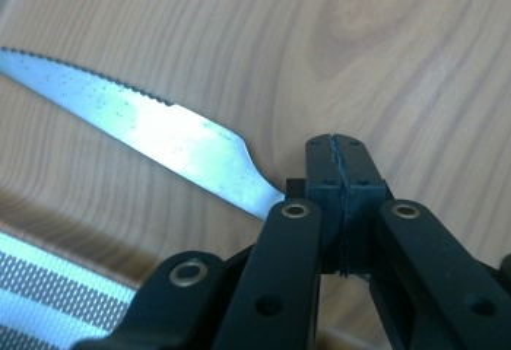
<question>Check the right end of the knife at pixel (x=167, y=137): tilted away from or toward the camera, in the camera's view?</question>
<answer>toward the camera</answer>
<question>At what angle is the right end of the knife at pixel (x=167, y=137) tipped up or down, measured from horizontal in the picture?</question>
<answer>29 deg down</answer>
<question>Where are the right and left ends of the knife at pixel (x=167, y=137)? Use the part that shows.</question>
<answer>(x=281, y=200) and (x=2, y=46)</answer>
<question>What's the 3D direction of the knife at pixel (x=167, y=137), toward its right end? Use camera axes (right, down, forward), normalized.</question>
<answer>[0.86, 0.49, -0.13]</answer>
